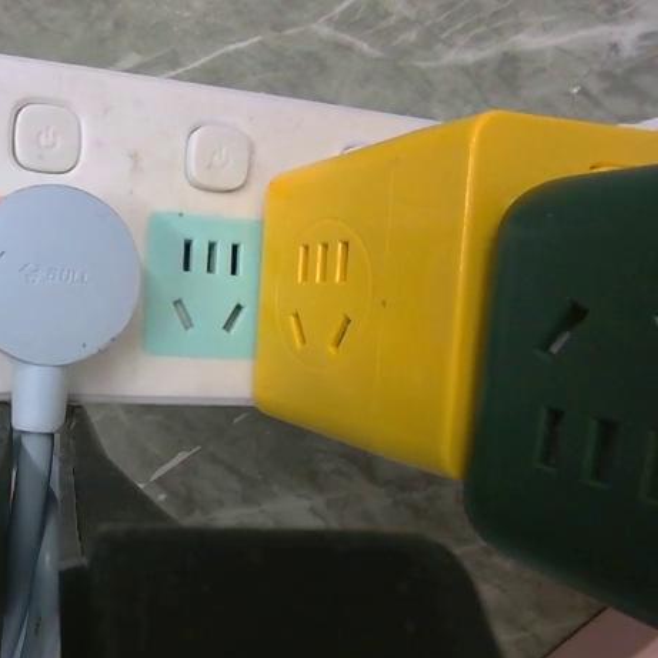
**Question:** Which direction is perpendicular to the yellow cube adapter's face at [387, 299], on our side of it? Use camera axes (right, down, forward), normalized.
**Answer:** x=-0.79, y=-0.06, z=-0.61

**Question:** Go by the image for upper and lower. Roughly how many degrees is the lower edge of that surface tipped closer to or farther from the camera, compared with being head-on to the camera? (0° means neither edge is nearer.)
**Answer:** Closer to the camera by 7 deg

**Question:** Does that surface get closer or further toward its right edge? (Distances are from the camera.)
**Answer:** Closer

